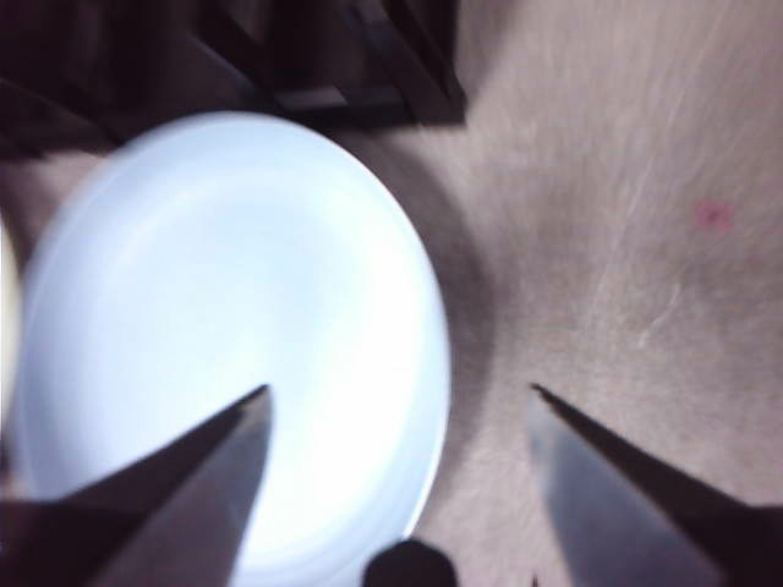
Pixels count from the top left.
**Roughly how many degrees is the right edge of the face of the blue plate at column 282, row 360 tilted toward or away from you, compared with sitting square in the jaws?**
22 degrees toward.

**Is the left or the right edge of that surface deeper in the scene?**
Left.

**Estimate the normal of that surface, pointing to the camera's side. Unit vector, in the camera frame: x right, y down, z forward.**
x=-0.38, y=-0.10, z=-0.92

